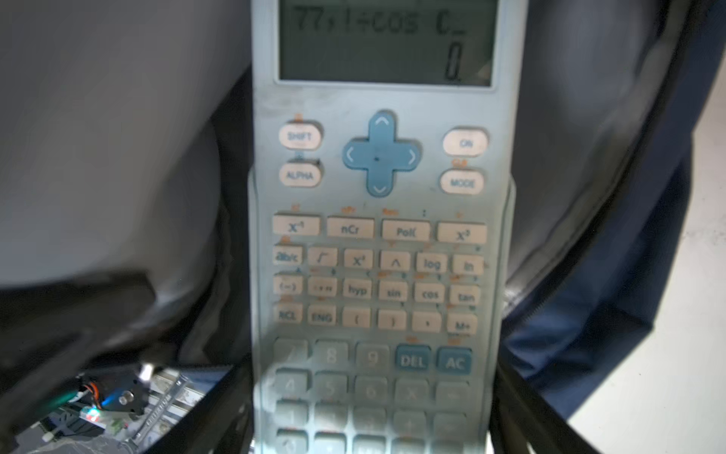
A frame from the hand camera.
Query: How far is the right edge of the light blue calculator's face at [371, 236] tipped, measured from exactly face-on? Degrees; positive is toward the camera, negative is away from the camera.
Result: 3
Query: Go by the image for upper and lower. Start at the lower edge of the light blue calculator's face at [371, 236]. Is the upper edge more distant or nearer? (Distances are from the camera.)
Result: Nearer.
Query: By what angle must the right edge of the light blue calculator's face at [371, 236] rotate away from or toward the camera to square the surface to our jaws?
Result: Turn it away from the camera by 4°.
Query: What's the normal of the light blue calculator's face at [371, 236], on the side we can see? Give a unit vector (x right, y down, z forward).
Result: (-0.09, 0.15, -0.98)
